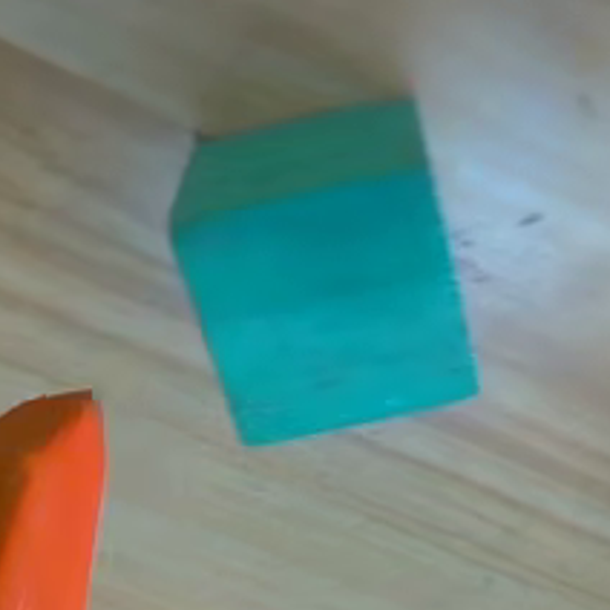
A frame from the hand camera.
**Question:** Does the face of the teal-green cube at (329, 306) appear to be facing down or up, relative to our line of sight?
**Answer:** Down

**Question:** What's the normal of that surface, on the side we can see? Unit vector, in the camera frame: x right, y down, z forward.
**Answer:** (-0.01, 0.42, -0.91)

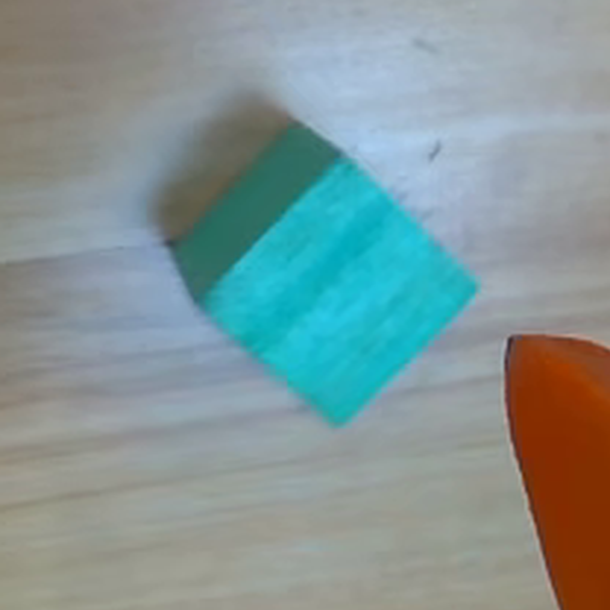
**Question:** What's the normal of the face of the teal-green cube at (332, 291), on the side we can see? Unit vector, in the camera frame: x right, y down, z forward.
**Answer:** (0.23, 0.29, -0.93)

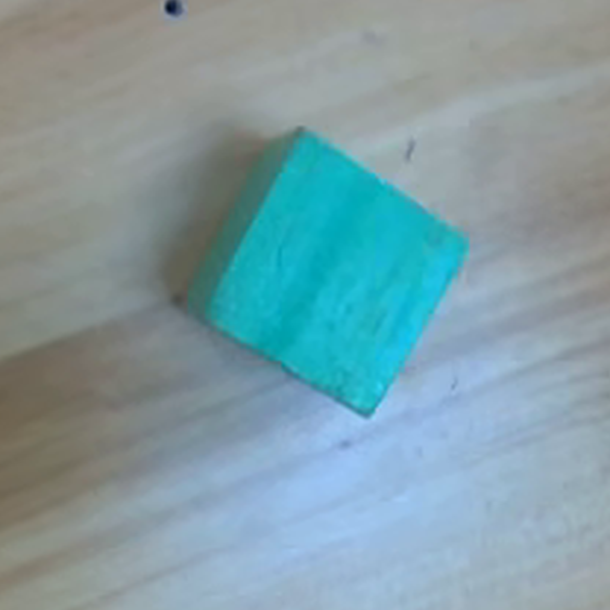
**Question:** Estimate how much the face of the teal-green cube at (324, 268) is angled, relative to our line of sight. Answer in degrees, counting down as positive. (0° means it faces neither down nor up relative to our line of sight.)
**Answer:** 0

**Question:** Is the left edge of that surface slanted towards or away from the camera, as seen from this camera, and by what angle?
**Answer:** 12 deg towards

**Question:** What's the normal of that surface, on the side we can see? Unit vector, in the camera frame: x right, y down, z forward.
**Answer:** (0.20, 0.03, -0.98)

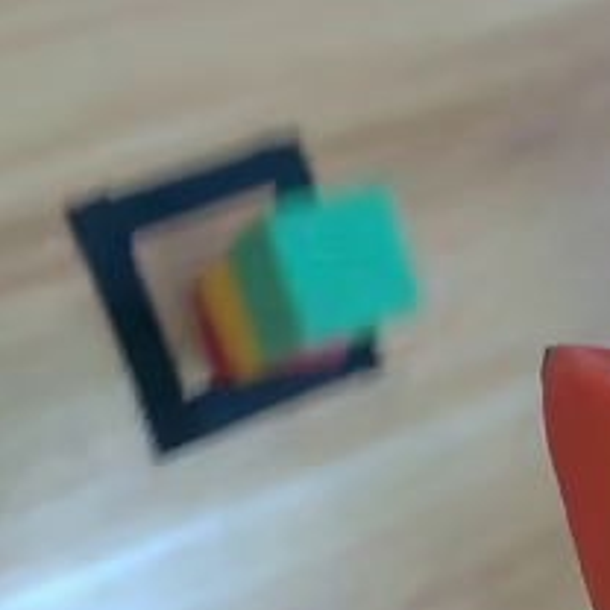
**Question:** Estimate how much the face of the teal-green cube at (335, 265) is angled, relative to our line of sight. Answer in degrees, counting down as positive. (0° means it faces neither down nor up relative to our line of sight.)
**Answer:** -7

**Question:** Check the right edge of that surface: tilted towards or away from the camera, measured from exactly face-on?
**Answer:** Away

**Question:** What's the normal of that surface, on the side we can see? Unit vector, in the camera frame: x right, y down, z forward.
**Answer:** (0.30, -0.08, -0.95)

